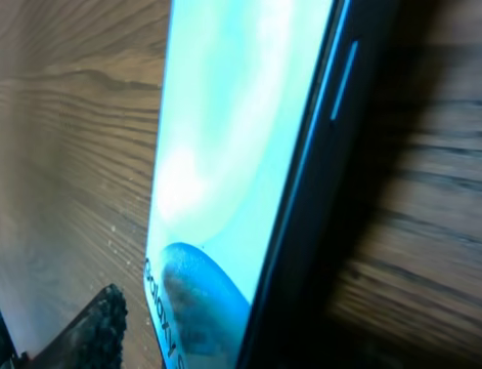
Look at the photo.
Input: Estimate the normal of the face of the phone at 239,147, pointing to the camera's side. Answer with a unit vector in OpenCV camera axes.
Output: x=-0.77, y=0.06, z=-0.64
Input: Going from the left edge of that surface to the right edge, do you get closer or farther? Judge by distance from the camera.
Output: closer
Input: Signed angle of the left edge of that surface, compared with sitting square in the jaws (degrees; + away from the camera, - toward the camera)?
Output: 59
